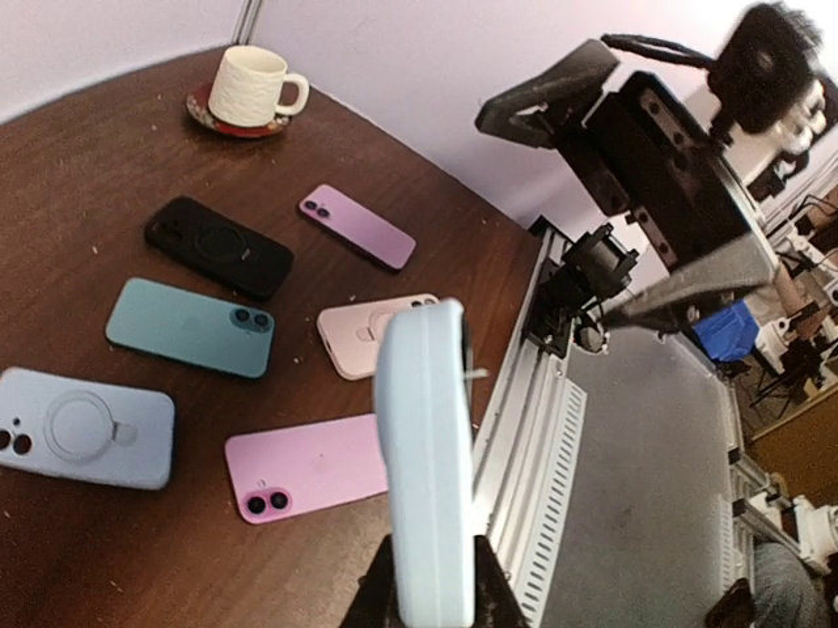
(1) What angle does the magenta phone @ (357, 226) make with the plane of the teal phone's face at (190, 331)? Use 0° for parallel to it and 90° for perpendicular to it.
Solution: 0°
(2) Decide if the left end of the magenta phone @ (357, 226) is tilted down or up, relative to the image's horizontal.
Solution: up
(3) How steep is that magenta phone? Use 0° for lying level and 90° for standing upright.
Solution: 1°
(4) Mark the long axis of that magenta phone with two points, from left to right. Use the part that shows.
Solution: (306, 194) and (409, 258)
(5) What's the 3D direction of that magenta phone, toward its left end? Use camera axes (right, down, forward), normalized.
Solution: [-0.84, -0.53, -0.12]
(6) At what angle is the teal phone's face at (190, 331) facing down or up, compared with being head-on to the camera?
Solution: 33° up
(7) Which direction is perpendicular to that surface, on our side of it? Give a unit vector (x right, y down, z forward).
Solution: [0.45, -0.57, -0.69]
